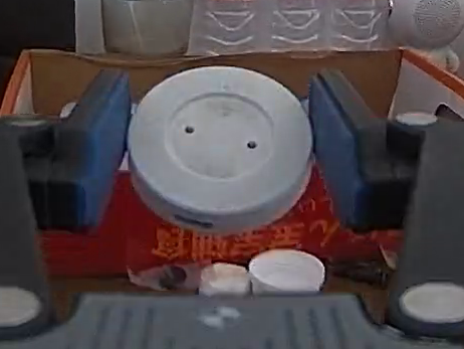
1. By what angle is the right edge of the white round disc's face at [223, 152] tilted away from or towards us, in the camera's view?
towards by 3°
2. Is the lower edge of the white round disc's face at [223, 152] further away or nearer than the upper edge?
nearer
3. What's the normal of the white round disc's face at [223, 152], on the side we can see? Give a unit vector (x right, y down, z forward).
[-0.04, -0.45, -0.89]
